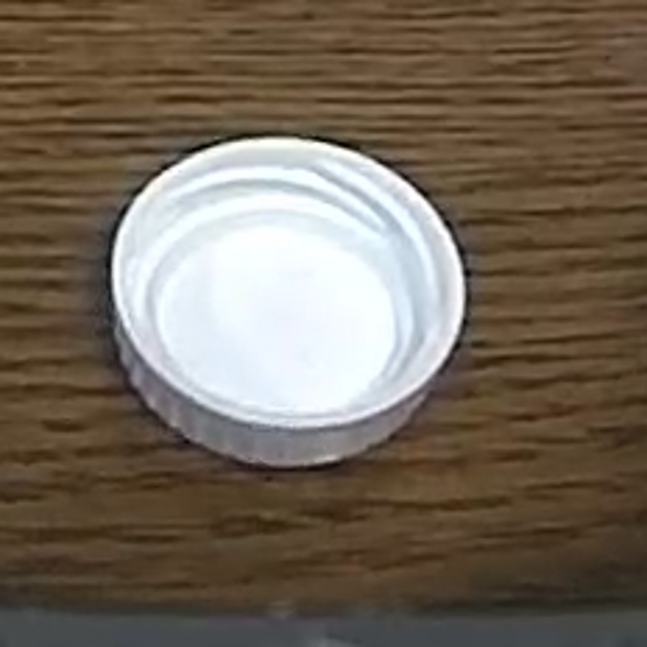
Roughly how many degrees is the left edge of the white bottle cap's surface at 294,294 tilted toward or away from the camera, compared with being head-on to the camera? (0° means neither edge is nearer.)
Toward the camera by 8 degrees
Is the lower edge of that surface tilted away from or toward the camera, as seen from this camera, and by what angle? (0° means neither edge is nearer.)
Toward the camera by 26 degrees
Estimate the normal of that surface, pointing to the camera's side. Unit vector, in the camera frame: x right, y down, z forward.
(0.14, -0.42, -0.90)
